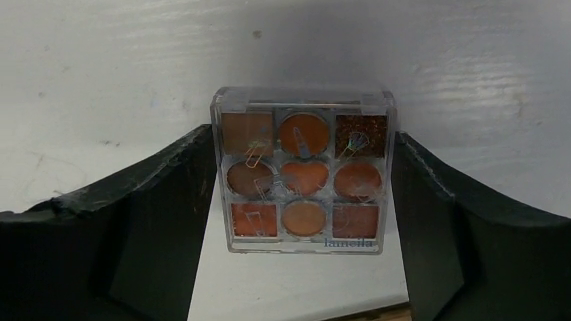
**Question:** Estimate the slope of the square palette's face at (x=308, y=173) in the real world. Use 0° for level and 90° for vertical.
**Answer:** 5 degrees

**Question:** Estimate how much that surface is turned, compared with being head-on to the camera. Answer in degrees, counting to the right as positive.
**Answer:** -5

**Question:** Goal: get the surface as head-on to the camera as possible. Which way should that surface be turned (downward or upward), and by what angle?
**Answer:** turn it 31 degrees up

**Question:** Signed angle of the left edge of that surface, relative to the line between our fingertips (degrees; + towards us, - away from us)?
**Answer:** -2

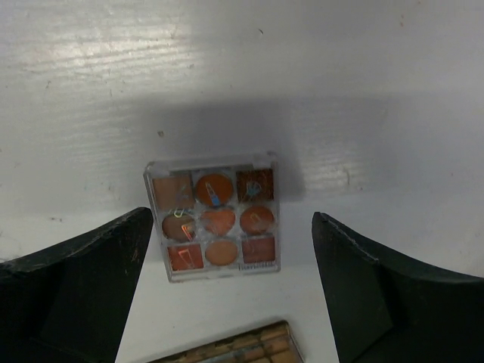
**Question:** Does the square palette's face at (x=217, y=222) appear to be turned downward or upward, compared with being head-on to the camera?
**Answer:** down

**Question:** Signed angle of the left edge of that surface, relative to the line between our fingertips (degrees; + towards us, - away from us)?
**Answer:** 4

